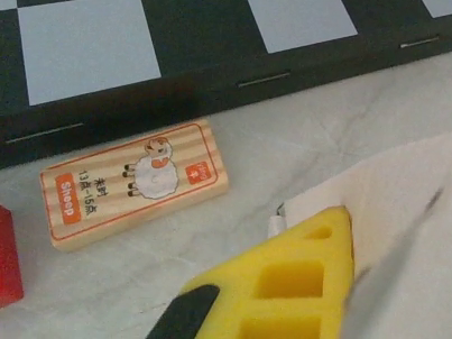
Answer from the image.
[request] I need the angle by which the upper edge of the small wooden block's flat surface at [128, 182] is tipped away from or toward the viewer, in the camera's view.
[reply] away by 17°
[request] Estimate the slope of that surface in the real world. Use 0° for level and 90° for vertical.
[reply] 1°
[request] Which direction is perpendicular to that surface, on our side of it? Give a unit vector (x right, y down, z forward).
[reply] [0.01, -0.31, -0.95]
